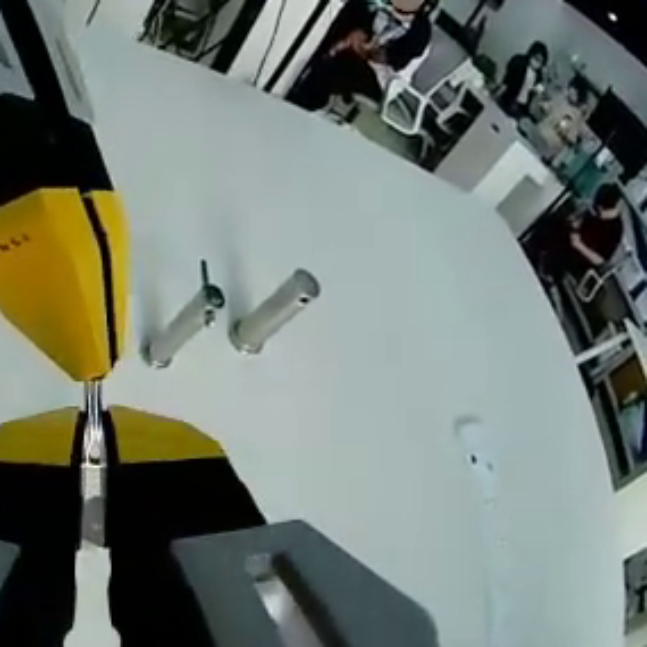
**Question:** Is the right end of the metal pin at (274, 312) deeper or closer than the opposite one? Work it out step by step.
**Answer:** Ends: right (312, 276); left (236, 346)
Axis, left to right (right, down, forward): (0.65, -0.52, -0.56)
Result: closer

